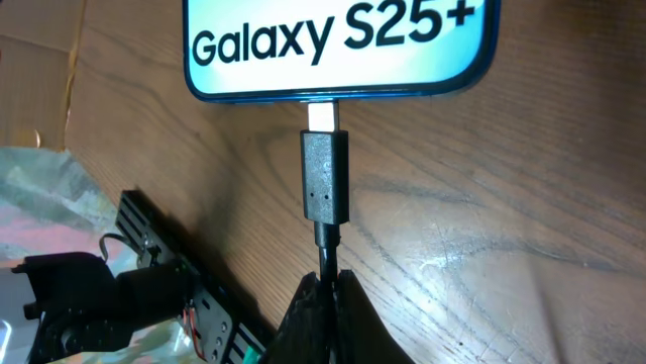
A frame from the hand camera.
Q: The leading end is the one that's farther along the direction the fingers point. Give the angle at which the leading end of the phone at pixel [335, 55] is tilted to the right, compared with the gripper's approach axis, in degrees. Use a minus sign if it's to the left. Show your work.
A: Ends: left [182, 58]; right [494, 53]
Axis, right to left (right, down, forward): x=-0.93, y=-0.12, z=0.35
Fingers: x=0.00, y=-0.42, z=0.91
Result: -68
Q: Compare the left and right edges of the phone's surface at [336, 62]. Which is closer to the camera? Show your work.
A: Normal (right, down, forward): x=-0.37, y=0.11, z=-0.92
Result: Right.
